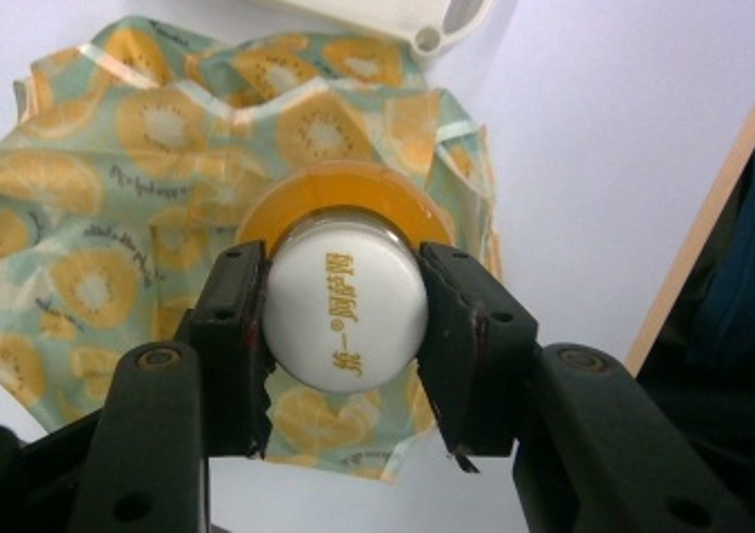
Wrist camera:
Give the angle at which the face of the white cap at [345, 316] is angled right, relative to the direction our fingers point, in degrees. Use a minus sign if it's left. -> -4
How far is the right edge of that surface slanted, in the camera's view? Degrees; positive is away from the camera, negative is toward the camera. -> 1
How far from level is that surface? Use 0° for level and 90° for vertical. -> 4 degrees
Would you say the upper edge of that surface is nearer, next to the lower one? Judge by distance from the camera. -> yes
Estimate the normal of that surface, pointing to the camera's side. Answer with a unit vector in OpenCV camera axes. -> [0.09, 0.18, -0.98]
